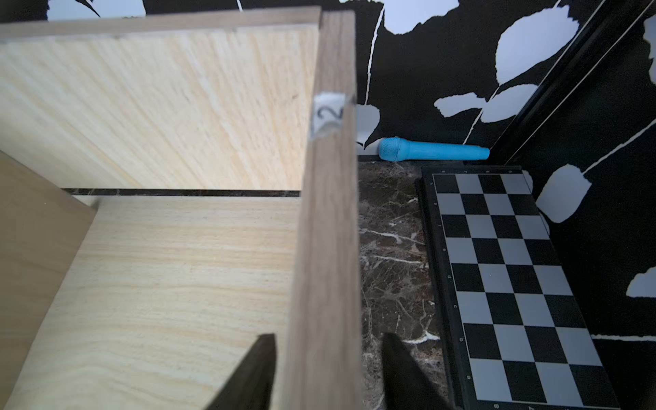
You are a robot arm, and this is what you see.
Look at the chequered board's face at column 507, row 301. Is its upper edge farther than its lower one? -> yep
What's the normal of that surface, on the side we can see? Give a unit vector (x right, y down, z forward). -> [-0.05, -0.49, -0.87]
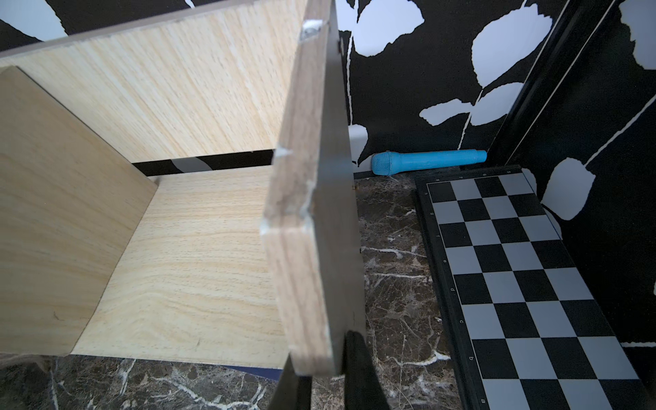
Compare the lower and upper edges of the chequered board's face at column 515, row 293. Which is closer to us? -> lower
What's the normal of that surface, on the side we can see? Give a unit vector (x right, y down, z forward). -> [-0.16, -0.54, -0.82]
